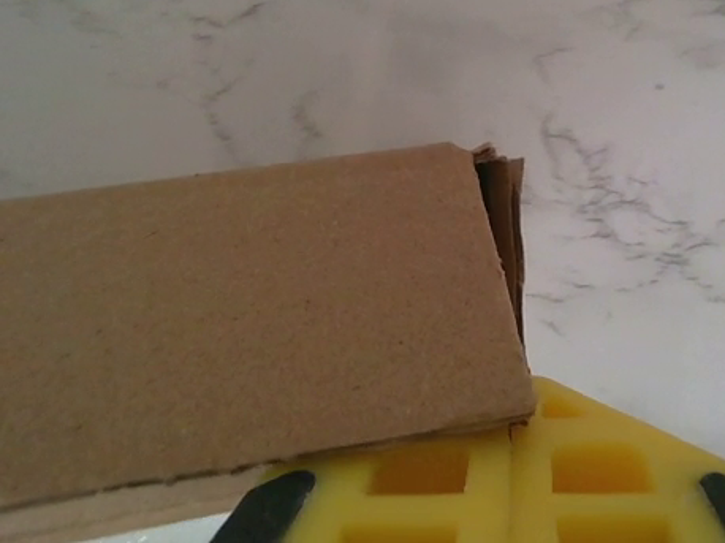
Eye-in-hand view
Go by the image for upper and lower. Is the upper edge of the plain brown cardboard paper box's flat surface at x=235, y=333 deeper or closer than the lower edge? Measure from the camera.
Deeper.
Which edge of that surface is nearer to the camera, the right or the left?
Right.
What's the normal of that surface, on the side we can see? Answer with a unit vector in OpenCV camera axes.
[-0.17, -0.62, -0.77]
